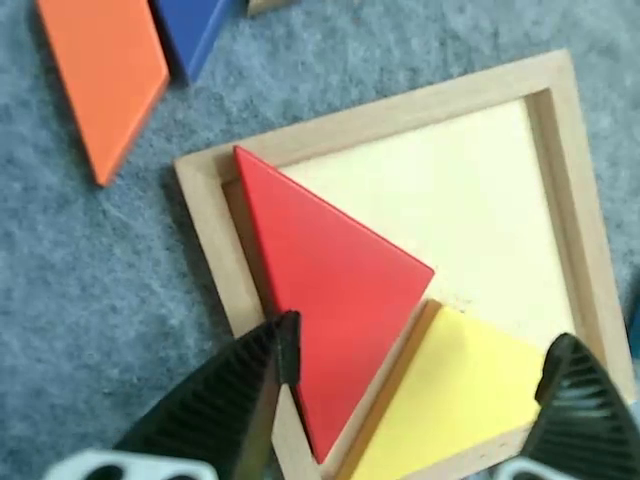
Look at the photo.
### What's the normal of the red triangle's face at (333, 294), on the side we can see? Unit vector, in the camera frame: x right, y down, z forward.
(0.18, 0.20, -0.96)

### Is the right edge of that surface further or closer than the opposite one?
further

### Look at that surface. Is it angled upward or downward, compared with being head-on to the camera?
downward

